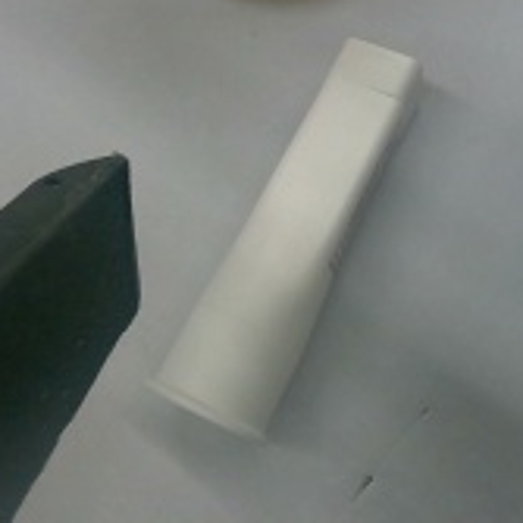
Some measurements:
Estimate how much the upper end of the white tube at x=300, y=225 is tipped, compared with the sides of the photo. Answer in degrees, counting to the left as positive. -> -27
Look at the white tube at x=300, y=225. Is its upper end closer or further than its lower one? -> further
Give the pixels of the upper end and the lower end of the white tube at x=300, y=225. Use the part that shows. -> x=390, y=47 and x=203, y=417
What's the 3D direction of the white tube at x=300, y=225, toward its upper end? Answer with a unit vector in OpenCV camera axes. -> (0.45, -0.87, 0.19)
